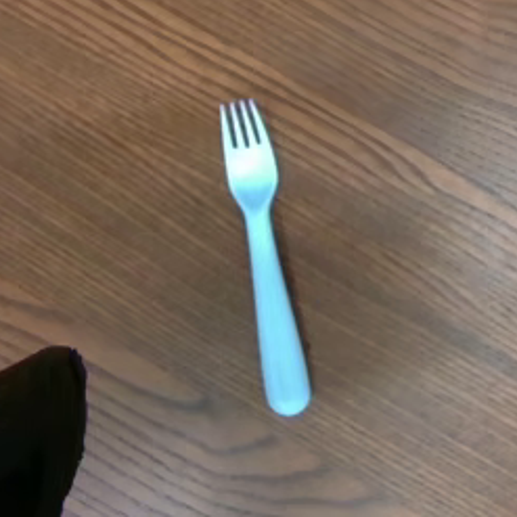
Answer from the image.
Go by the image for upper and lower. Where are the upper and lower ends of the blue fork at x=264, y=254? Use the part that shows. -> x=241, y=101 and x=289, y=416
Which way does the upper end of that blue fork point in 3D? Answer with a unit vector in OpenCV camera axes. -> (-0.16, -0.99, -0.04)
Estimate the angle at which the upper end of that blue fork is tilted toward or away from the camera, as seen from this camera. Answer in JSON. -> {"direction": "toward", "degrees": 2}
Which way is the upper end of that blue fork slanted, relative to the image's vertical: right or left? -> Left
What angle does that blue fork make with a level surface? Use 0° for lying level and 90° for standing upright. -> 0°
